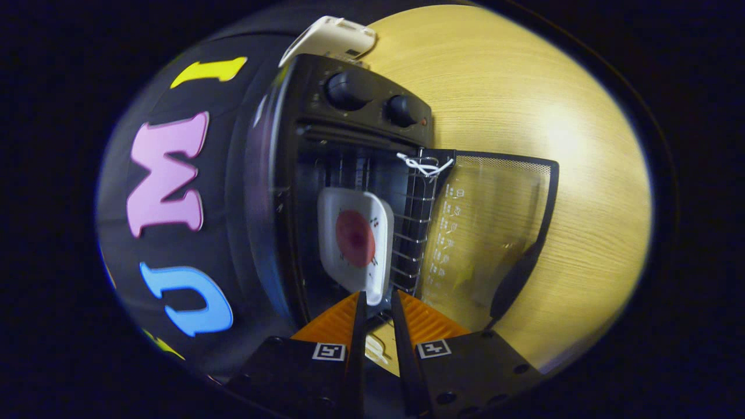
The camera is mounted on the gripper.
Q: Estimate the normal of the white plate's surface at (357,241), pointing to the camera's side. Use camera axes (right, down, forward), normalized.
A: [-0.68, 0.10, -0.72]
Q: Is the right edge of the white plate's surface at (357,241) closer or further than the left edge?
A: Closer
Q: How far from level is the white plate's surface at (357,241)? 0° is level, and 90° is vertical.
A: 2°
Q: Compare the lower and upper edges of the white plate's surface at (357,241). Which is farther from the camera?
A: Lower
